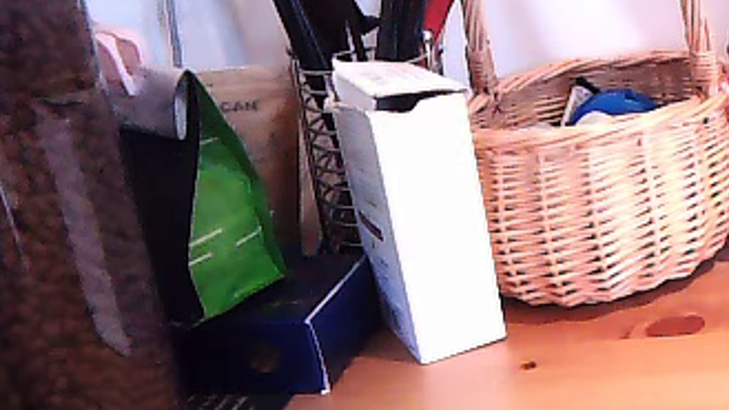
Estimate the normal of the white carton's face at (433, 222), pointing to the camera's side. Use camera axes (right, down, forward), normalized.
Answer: [0.26, 0.28, -0.92]
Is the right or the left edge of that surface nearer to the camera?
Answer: Left.
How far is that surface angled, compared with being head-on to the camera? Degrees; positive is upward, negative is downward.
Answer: -18
